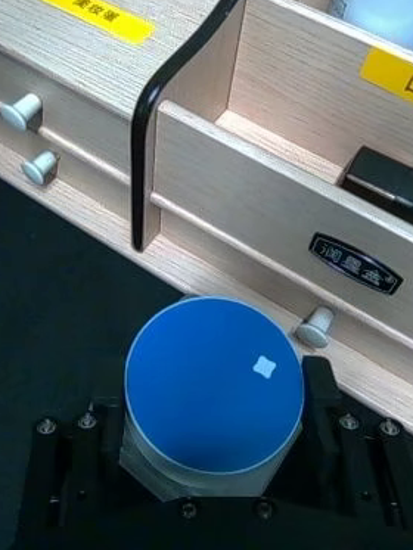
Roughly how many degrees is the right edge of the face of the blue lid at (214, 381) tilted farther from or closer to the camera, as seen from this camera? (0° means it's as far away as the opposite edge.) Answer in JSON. {"direction": "farther", "degrees": 5}
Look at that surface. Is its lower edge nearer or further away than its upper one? nearer
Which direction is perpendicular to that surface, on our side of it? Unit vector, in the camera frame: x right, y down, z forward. [0.06, -0.53, -0.85]
